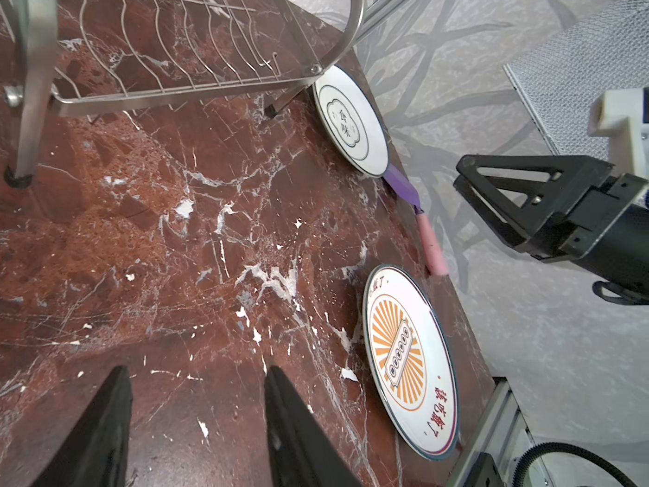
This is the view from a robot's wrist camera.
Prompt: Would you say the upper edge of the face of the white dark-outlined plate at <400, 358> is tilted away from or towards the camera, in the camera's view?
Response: Away

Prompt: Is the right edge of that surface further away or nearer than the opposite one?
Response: Further away

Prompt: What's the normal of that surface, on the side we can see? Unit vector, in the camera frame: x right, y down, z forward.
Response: [0.80, -0.28, -0.53]

